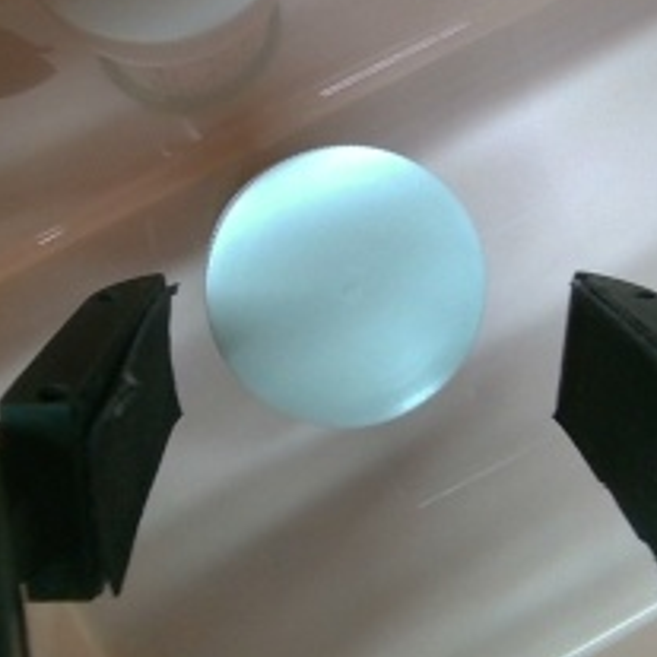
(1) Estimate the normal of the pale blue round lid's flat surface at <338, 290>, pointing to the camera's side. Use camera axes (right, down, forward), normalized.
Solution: [0.15, 0.13, -0.98]
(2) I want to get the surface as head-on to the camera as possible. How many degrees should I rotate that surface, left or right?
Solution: Turn it left by 10°
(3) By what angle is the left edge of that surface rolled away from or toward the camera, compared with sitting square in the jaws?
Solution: Toward by 7°
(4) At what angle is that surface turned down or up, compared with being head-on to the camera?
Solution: Down by 4°
